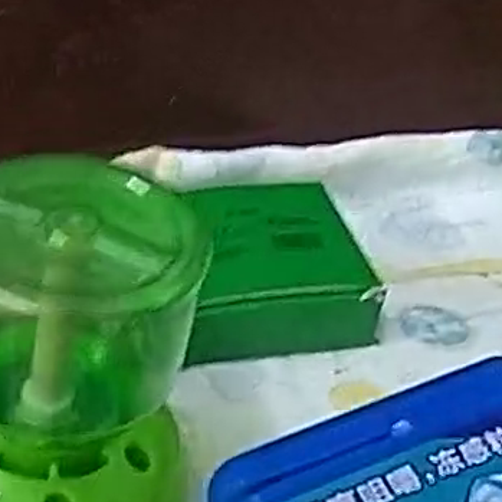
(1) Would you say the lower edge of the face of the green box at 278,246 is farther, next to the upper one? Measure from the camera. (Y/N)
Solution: N
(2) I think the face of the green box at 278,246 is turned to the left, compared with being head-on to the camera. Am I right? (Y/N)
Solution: N
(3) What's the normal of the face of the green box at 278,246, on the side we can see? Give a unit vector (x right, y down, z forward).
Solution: (0.08, -0.84, -0.54)
